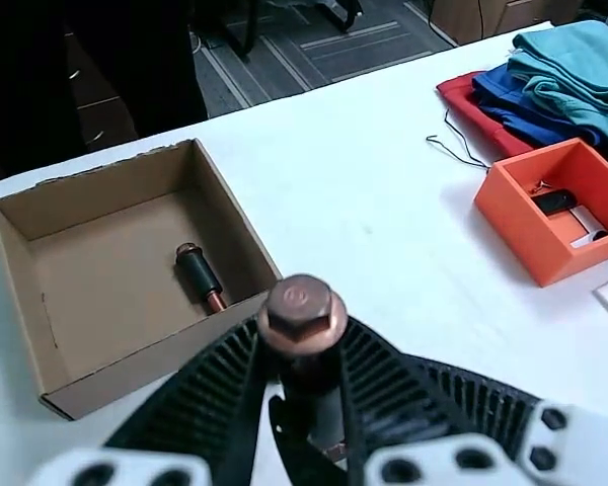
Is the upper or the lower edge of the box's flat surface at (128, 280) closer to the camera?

The lower edge.

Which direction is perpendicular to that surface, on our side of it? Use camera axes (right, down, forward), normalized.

x=0.04, y=-0.56, z=-0.83

